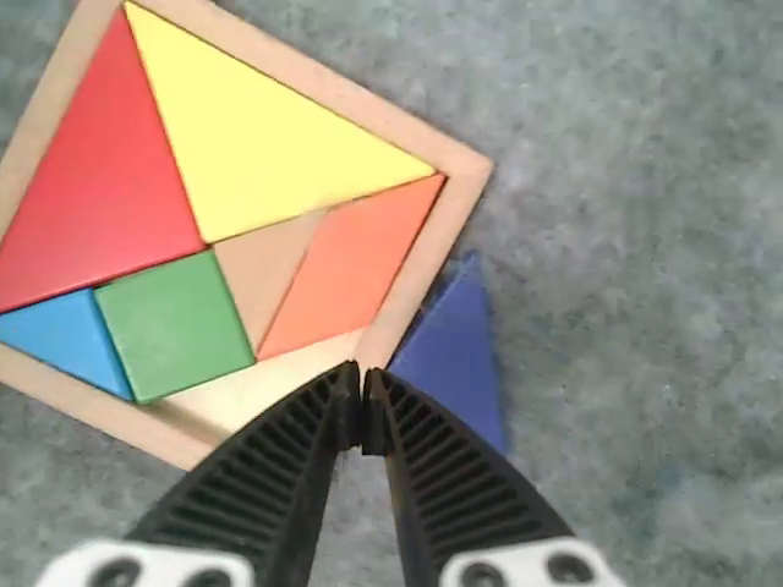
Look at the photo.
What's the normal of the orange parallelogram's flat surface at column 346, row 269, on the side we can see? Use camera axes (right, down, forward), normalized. (0.03, 0.08, -1.00)
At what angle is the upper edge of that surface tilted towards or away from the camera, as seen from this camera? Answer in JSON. {"direction": "towards", "degrees": 2}
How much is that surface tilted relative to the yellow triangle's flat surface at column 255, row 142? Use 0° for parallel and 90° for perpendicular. 1 degree
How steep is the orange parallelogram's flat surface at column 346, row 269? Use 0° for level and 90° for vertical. 3 degrees
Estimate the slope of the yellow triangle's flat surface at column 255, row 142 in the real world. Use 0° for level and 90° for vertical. 3 degrees
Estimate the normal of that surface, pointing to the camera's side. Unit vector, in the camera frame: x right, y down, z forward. (0.02, 0.06, -1.00)
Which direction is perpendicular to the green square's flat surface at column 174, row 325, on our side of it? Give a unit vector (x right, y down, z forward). (0.02, 0.08, -1.00)
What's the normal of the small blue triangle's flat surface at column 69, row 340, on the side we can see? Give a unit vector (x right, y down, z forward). (0.00, 0.10, -0.99)
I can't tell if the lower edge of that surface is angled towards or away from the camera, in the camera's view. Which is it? away
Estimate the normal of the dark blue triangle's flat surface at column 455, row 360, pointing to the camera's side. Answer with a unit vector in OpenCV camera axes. (0.01, 0.07, -1.00)
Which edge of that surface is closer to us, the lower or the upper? upper
